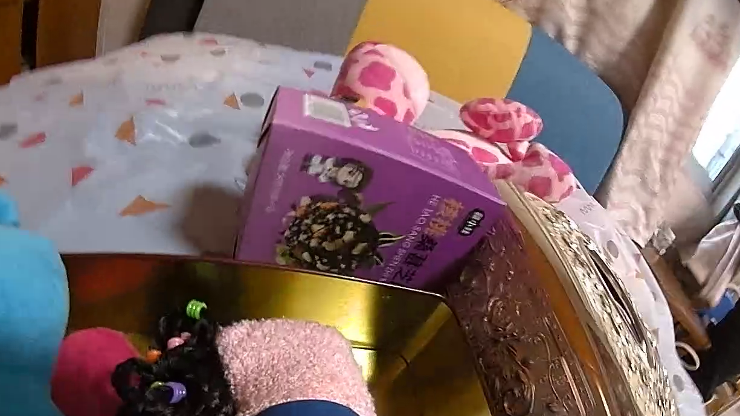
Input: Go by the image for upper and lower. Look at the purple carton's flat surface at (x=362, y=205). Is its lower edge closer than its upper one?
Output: no
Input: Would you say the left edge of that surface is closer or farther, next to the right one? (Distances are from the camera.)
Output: closer
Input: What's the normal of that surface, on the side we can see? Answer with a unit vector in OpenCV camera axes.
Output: [0.15, 0.53, -0.84]
